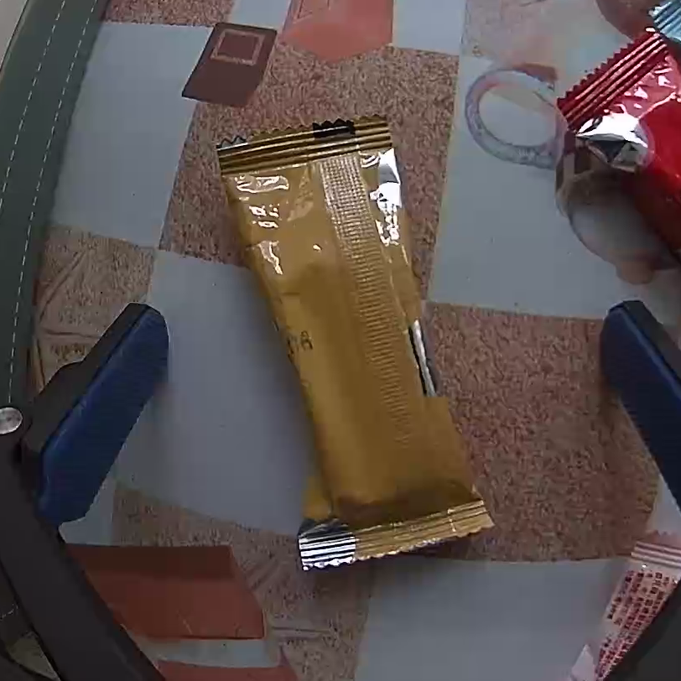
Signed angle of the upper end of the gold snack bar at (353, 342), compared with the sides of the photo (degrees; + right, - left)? -16
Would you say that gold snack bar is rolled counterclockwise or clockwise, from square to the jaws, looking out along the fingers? Counterclockwise.
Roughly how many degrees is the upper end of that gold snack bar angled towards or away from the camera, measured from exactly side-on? Away by 3°.
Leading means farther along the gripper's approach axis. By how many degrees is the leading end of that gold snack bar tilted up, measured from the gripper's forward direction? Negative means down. 53
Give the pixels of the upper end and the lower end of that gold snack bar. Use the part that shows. (297, 126) and (418, 552)
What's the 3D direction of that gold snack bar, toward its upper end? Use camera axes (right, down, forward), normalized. x=-0.26, y=-0.96, z=0.06
